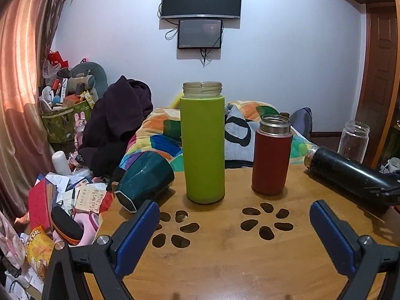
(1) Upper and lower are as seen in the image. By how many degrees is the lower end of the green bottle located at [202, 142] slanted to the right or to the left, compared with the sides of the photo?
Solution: To the right by 1 degree.
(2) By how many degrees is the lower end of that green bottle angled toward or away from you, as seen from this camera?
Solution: Away from me by 24 degrees.
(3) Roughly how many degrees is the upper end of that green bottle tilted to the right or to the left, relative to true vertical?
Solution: To the right by 1 degree.
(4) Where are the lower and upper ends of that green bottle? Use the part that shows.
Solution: [205, 203] and [203, 82]
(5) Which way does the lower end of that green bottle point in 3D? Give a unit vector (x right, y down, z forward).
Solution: x=0.03, y=0.92, z=0.40
